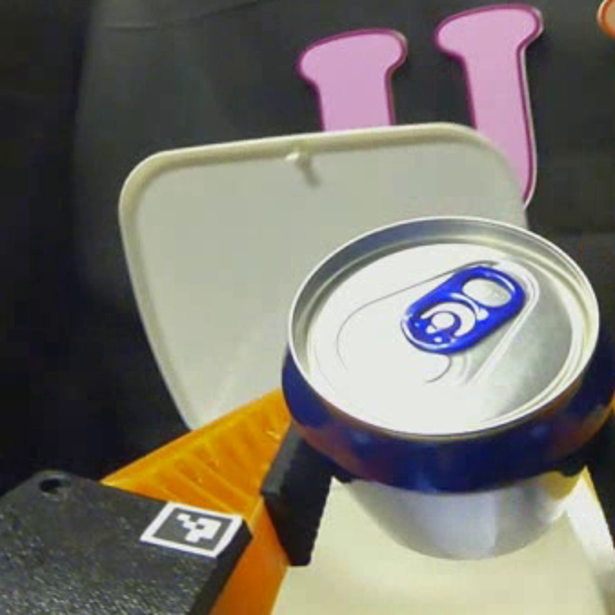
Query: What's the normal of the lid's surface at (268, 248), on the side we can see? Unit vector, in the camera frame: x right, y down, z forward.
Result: x=-0.25, y=0.40, z=-0.88
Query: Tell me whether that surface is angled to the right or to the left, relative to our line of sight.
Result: Left
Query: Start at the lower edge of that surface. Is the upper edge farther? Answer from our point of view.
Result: No
